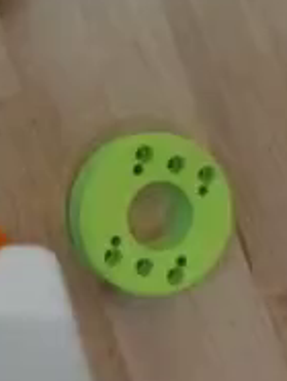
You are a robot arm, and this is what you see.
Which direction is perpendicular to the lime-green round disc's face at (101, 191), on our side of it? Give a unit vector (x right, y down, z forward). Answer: x=0.49, y=0.12, z=-0.86
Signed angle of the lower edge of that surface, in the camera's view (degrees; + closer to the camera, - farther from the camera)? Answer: -8
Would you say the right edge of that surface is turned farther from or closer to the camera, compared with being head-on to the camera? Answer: Farther.
